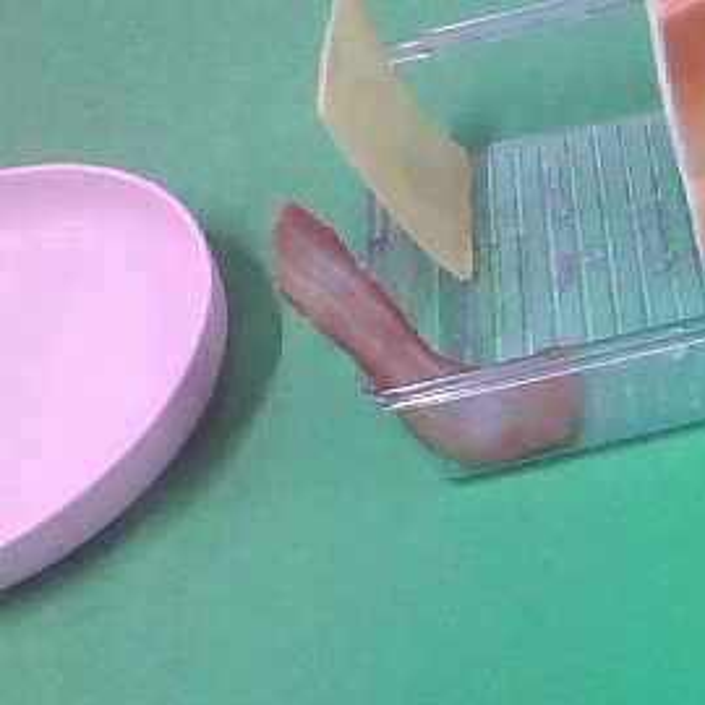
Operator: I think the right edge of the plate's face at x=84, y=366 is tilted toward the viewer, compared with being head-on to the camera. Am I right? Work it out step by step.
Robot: Normal (right, down, forward): x=-0.39, y=-0.68, z=-0.62
Result: Yes.
